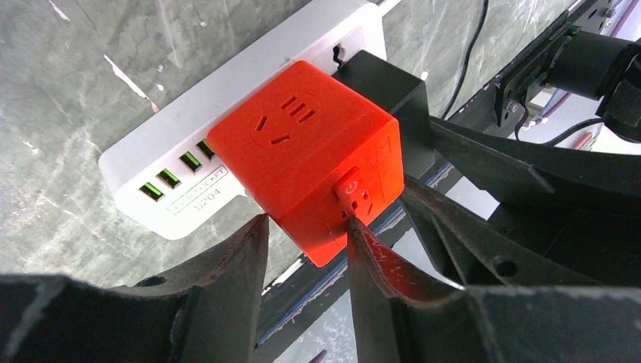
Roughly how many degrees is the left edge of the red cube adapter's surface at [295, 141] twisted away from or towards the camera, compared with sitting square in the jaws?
15 deg away from the camera.
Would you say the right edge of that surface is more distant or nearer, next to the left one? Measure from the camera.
Nearer.
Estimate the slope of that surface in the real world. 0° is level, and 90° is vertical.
81 deg.
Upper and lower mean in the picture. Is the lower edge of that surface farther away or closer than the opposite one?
Closer.
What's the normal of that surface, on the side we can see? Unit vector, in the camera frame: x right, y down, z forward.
x=-0.25, y=-0.47, z=-0.85
